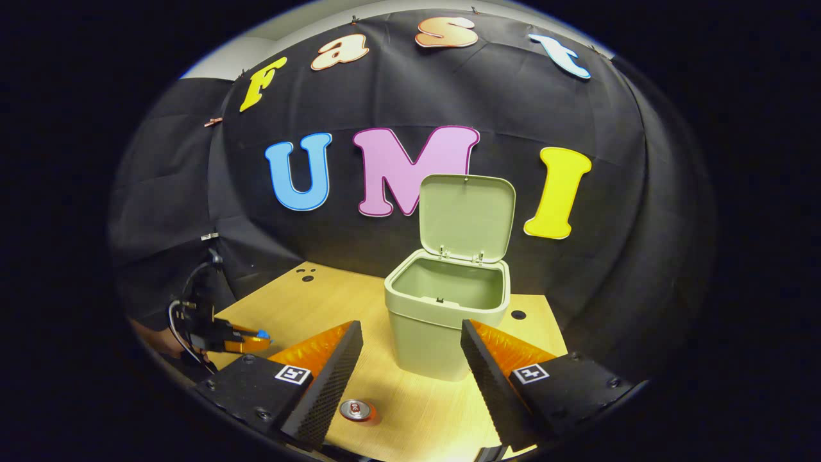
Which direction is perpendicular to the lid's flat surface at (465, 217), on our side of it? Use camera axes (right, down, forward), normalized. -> x=-0.43, y=0.34, z=-0.84
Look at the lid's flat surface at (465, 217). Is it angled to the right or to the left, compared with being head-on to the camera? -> to the left
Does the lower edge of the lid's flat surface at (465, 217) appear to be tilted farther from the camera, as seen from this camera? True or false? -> true
